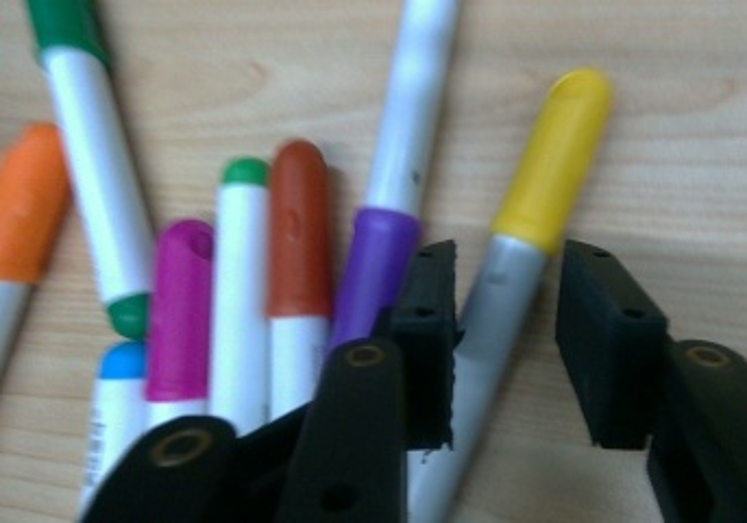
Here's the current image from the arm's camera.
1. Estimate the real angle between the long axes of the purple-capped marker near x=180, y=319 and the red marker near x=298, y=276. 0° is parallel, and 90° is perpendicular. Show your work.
Ends: upper x=186, y=220; lower x=175, y=424
Axis, lower to upper (right, down, forward): x=-0.02, y=-0.98, z=0.18
Other ends: upper x=300, y=140; lower x=298, y=415
Other axis, lower to upper: x=-0.02, y=-0.98, z=0.19
Result: 1°.
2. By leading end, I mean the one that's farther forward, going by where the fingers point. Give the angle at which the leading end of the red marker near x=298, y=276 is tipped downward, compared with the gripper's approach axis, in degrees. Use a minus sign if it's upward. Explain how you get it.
Ends: upper x=300, y=140; lower x=298, y=415
Axis, lower to upper (right, down, forward): x=-0.02, y=-0.98, z=0.19
Fingers: x=0.17, y=-0.31, z=0.94
Result: -62
